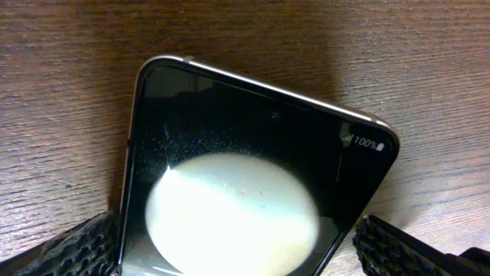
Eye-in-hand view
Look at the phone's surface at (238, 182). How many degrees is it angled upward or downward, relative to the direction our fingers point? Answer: 3° up.
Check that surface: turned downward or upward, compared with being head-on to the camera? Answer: Down.
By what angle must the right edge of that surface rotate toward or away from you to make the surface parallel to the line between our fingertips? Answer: Turn it 1° toward me.
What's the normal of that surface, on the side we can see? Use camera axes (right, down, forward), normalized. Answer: (0.01, 0.40, -0.92)
